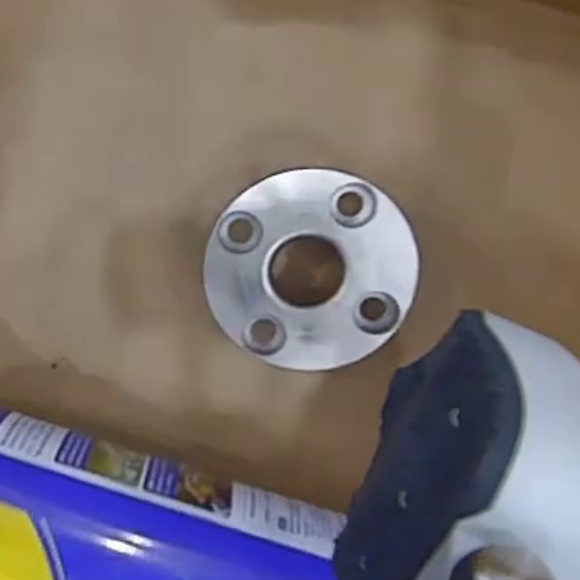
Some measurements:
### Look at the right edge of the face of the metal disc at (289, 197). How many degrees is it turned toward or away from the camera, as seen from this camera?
2° away

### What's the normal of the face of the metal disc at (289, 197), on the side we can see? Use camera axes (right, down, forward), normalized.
x=0.04, y=0.17, z=-0.98

